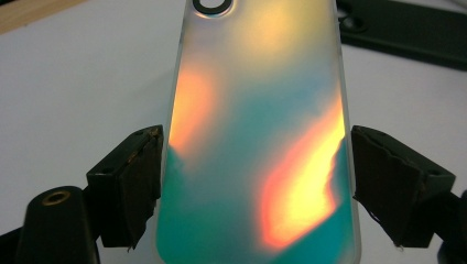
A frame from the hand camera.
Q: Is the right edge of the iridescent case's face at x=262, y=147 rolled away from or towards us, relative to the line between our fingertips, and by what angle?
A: towards by 6°
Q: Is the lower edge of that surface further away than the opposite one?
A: no
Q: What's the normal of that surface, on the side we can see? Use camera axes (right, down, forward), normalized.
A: [-0.10, -0.30, -0.95]
